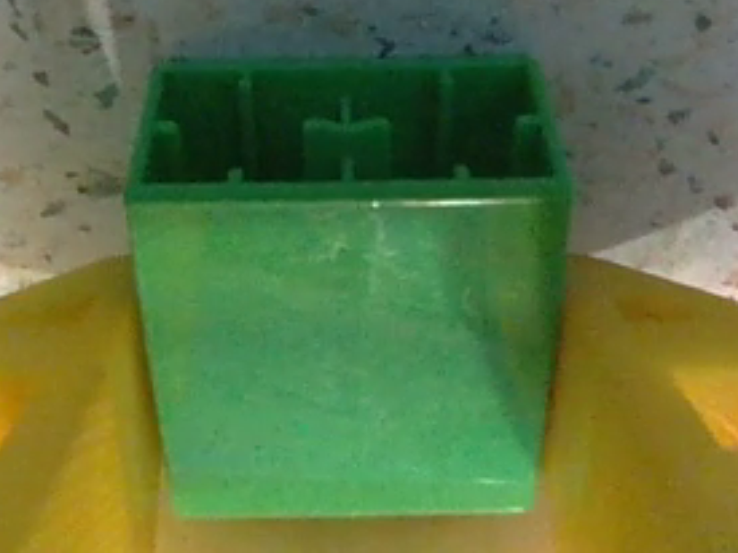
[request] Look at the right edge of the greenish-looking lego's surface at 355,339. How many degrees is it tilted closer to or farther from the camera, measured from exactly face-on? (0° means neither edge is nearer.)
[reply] 3° farther from the camera
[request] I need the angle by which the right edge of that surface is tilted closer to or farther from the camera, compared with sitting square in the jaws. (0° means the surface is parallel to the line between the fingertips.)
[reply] 1° farther from the camera
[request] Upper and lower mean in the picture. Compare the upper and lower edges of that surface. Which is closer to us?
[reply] the upper edge
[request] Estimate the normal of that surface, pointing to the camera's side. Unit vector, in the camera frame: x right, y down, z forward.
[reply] x=0.04, y=0.68, z=-0.73
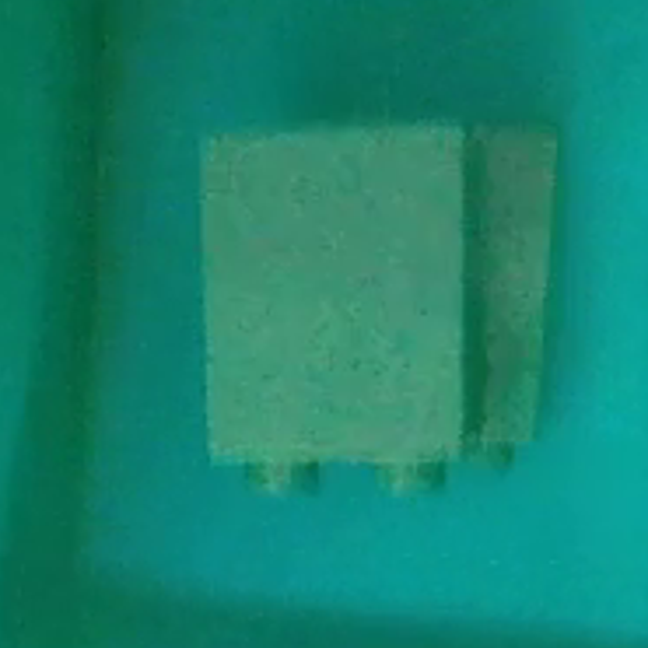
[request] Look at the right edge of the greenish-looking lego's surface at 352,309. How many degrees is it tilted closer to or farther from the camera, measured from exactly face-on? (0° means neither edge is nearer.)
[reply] 9° closer to the camera
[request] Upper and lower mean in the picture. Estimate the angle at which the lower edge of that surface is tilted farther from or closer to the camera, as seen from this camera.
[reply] 4° closer to the camera
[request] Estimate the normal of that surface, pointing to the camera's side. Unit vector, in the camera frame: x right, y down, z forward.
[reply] x=-0.18, y=-0.07, z=-0.98
